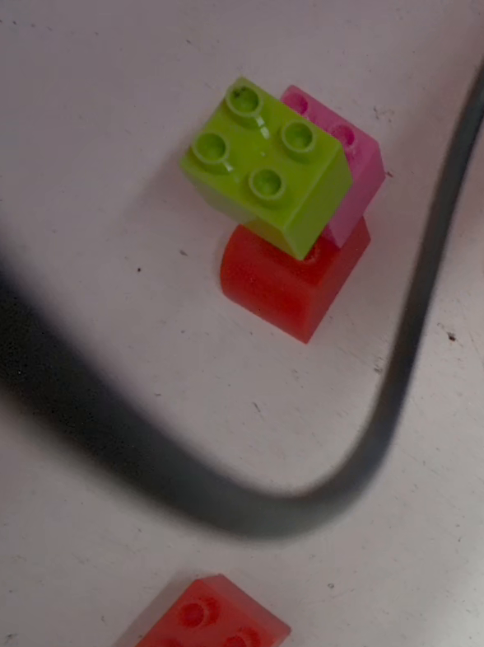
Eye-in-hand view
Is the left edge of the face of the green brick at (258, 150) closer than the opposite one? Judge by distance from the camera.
No.
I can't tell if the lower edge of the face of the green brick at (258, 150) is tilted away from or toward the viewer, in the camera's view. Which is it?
Toward.
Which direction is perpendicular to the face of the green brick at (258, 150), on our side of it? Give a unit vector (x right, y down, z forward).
x=-0.29, y=-0.24, z=-0.93
